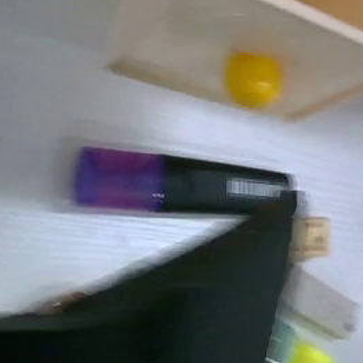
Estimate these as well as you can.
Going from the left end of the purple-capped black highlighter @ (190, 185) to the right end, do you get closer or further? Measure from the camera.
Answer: further
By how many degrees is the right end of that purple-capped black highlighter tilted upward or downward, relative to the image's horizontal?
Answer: downward by 3°
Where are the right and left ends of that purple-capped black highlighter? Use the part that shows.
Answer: (291, 190) and (73, 180)
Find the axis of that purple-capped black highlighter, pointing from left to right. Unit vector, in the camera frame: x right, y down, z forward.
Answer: [0.92, 0.06, 0.39]
